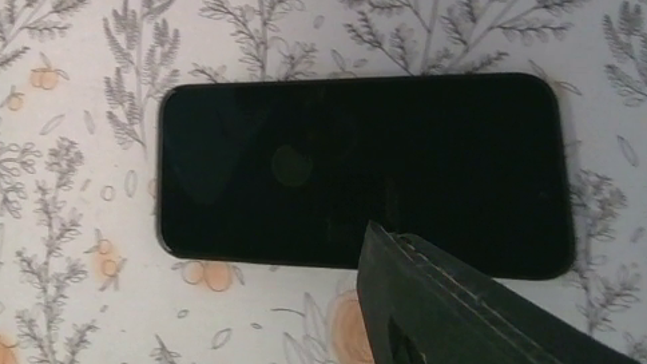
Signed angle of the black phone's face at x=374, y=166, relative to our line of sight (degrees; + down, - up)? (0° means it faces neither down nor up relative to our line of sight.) -2
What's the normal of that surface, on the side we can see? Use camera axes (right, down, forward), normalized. x=-0.03, y=-0.01, z=-1.00
